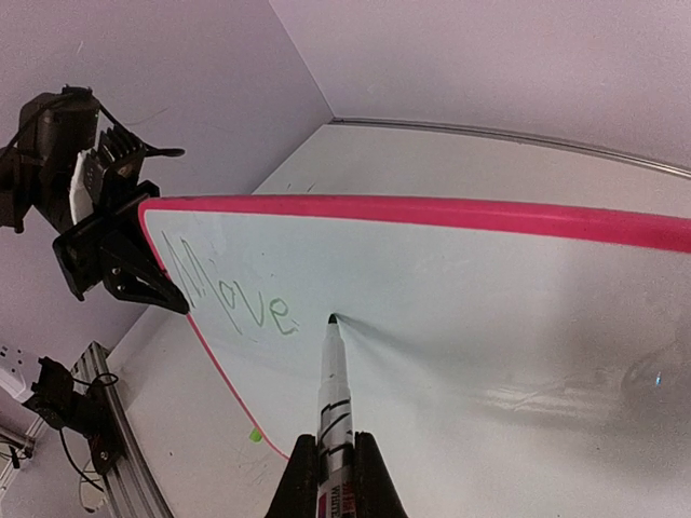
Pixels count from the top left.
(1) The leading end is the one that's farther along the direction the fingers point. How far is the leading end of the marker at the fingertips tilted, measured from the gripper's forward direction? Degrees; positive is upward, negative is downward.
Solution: -5
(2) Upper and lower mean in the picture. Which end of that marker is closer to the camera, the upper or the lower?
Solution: lower
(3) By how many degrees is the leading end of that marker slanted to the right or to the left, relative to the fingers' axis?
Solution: 1° left
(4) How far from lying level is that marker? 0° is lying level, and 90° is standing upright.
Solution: 22°
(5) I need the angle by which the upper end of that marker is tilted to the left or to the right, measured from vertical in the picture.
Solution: 1° left
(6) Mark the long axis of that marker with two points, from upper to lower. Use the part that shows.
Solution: (333,314) and (336,517)
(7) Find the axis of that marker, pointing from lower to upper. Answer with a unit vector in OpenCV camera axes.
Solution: [-0.03, -0.36, 0.93]
